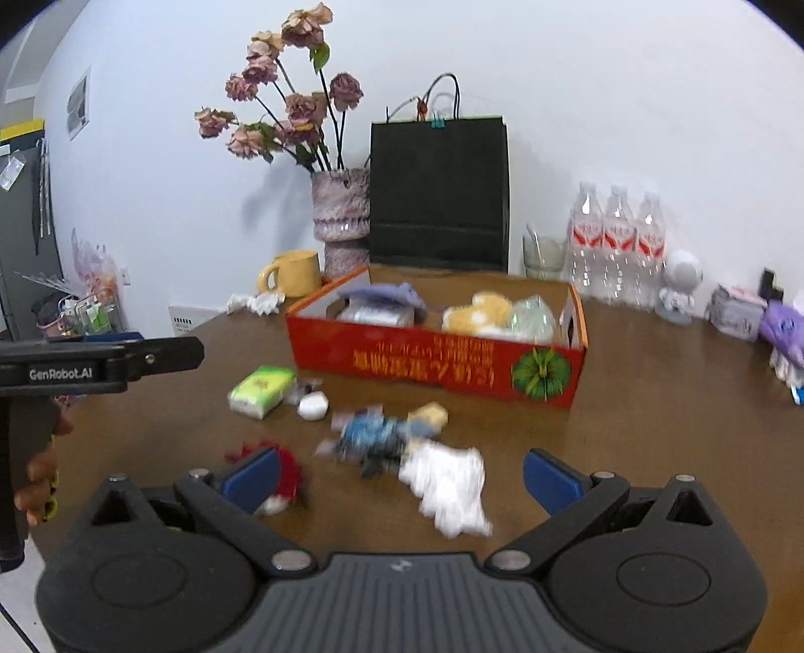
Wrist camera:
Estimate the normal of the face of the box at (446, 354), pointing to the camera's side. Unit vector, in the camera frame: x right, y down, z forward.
(-0.34, 0.43, -0.84)
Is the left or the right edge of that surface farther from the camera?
the left edge
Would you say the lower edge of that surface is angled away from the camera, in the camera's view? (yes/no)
yes
